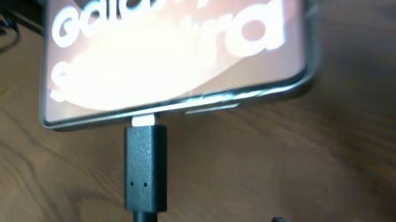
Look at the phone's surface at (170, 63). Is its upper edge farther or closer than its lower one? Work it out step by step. Normal (right, down, forward): (-0.33, -0.21, -0.92)
Result: farther
